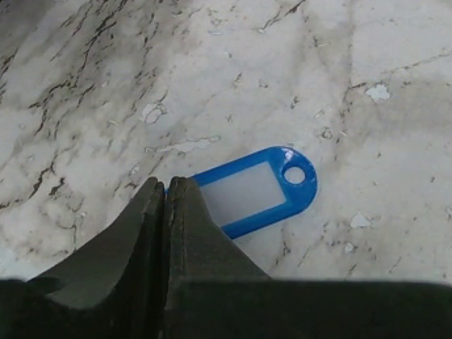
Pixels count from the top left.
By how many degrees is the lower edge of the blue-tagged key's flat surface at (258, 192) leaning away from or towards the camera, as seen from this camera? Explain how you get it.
Normal (right, down, forward): (-0.06, -0.41, -0.91)
Result: Towards by 22 degrees.

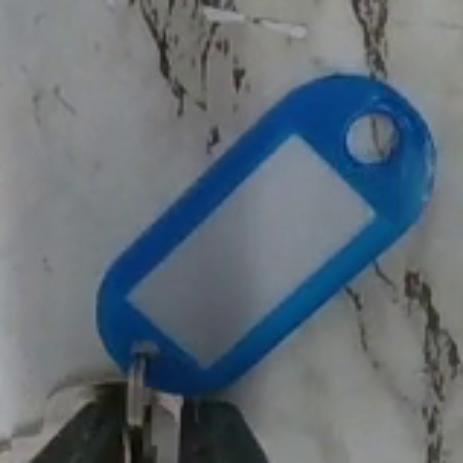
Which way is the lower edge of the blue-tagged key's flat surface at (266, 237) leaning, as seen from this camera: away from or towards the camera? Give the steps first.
Normal (right, down, forward): (-0.03, 0.39, -0.92)
Result: Away.

